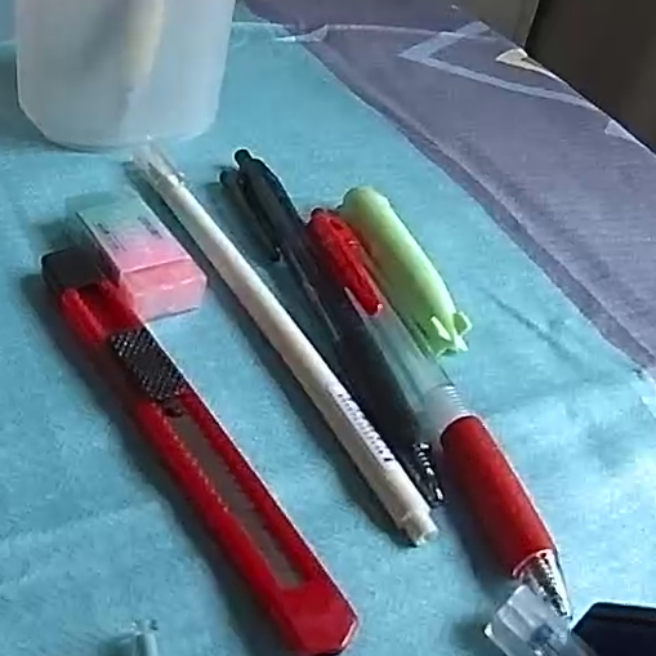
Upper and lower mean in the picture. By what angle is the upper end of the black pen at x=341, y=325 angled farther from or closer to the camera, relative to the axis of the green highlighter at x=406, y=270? Farther by 2 deg
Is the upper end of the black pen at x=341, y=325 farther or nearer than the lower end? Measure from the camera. Farther
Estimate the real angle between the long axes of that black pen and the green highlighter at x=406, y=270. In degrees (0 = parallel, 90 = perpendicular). 4 deg
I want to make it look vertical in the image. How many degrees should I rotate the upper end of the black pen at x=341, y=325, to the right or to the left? Turn it right by 30 deg
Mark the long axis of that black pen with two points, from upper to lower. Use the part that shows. x=237, y=152 and x=437, y=504
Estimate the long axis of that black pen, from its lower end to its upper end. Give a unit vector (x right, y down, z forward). [-0.36, -0.66, 0.66]
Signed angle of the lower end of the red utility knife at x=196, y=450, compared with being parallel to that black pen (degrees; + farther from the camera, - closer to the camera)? 5
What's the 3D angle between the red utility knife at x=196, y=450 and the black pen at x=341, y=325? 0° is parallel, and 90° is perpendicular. 14 deg
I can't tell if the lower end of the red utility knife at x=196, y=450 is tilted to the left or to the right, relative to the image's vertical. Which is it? Right
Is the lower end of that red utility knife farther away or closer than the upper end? Closer
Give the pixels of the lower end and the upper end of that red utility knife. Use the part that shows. x=335, y=654 and x=54, y=249
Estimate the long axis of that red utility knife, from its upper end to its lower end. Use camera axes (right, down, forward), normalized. [0.57, 0.62, -0.54]
